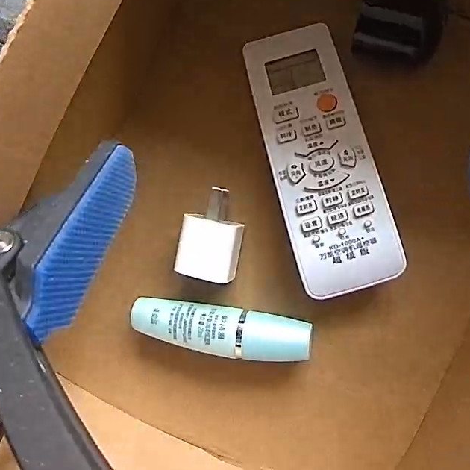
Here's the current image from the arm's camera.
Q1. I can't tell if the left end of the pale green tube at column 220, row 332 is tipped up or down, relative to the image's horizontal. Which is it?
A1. up

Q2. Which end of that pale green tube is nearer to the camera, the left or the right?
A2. right

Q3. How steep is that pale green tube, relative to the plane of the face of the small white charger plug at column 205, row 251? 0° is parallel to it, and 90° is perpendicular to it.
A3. 2°

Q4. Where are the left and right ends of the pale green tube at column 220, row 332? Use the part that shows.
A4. column 130, row 312 and column 311, row 344

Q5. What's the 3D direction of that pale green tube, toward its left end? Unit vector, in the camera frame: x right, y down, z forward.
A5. x=-0.96, y=-0.12, z=0.24

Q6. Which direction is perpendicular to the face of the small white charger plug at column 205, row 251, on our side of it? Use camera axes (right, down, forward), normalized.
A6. x=-0.20, y=0.04, z=-0.98

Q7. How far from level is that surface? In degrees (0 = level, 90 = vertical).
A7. 3°

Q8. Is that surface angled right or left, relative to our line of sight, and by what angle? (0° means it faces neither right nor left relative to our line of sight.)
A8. left by 15°

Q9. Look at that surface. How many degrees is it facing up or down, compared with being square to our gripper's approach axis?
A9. up by 40°

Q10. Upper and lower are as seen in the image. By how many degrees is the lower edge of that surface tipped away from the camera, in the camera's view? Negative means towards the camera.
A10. 4

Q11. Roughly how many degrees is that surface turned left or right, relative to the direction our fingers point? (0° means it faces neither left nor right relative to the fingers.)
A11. left by 5°

